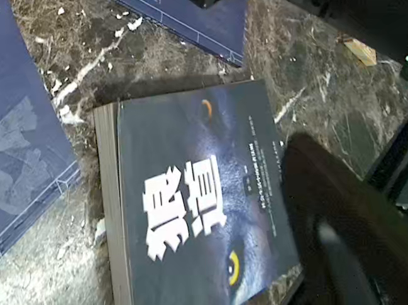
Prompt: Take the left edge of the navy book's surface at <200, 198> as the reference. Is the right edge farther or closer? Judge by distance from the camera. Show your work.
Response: Normal (right, down, forward): (0.78, 0.00, -0.62)
Result: farther

